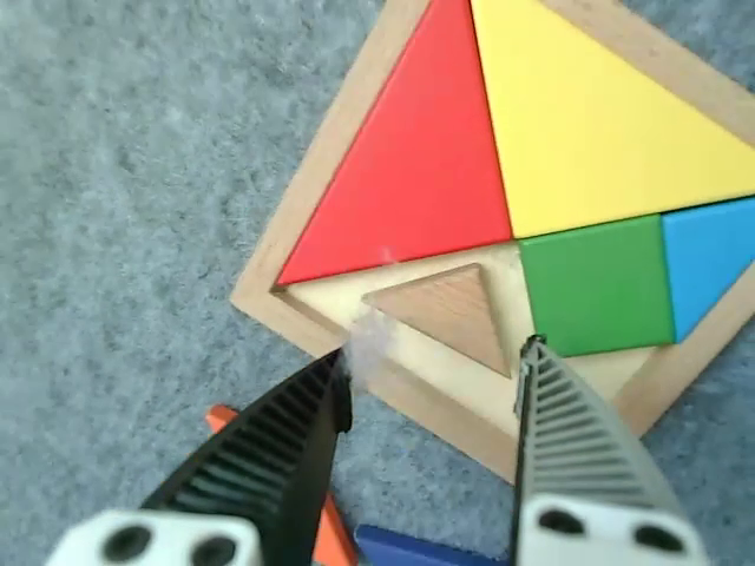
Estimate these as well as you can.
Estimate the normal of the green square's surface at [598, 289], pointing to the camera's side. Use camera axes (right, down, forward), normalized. [-0.14, 0.27, -0.95]
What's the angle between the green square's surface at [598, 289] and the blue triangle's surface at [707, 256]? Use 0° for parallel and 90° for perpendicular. 1°
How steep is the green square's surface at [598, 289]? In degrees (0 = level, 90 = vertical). 1°
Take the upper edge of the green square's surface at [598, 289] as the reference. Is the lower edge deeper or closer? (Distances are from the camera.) Deeper
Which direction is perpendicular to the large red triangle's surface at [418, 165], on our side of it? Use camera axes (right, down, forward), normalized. [-0.17, 0.26, -0.95]
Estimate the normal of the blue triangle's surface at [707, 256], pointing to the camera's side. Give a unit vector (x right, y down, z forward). [-0.15, 0.28, -0.95]
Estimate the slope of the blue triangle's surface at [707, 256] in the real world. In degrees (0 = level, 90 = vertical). 2°
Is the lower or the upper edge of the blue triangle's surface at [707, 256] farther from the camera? The lower edge
